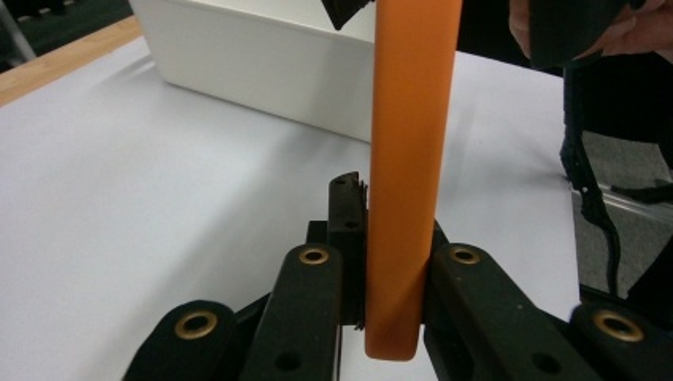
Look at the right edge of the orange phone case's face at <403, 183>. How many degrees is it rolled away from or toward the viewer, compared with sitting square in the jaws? toward by 4°
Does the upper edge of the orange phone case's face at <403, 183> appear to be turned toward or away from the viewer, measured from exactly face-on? toward
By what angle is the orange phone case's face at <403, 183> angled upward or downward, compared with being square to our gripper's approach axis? down by 4°
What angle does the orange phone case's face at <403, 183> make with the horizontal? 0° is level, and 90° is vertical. 64°
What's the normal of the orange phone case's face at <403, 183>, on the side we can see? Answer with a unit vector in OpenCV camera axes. (-0.07, 0.36, -0.93)
